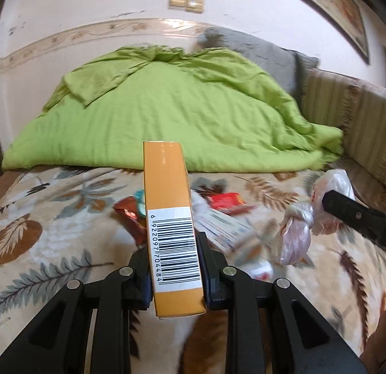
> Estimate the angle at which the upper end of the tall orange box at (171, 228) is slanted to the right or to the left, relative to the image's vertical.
6 degrees left
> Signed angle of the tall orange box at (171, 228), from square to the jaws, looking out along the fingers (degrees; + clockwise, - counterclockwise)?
-8
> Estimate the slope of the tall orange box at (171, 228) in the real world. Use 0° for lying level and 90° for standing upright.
29 degrees
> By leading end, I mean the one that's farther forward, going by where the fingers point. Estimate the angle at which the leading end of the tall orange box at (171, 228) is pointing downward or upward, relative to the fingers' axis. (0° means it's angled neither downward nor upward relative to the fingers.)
48 degrees up
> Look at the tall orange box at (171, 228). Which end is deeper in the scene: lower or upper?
upper
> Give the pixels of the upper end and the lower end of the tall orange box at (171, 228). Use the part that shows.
(162, 139) and (181, 316)
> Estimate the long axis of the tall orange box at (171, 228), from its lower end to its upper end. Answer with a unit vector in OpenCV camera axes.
x=-0.15, y=-0.88, z=0.45
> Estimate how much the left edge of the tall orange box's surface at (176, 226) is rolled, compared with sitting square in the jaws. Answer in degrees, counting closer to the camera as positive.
3
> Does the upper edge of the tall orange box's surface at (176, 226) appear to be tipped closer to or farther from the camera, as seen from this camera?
farther
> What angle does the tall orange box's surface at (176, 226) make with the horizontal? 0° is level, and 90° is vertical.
29 degrees
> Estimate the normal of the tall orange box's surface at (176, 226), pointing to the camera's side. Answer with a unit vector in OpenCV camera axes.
x=0.14, y=-0.47, z=-0.87
